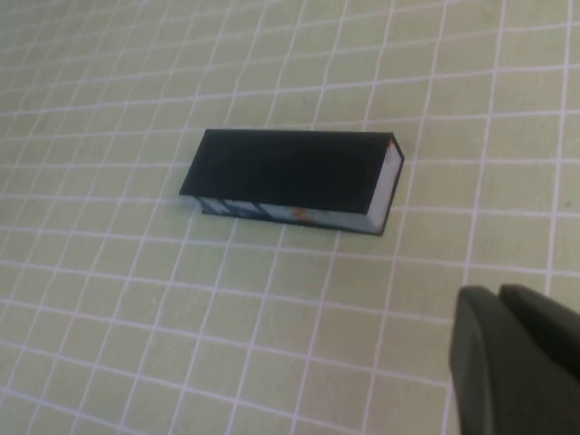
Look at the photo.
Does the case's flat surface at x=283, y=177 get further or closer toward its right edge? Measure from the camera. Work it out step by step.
Normal (right, down, forward): [-0.43, -0.42, -0.80]
Result: Closer

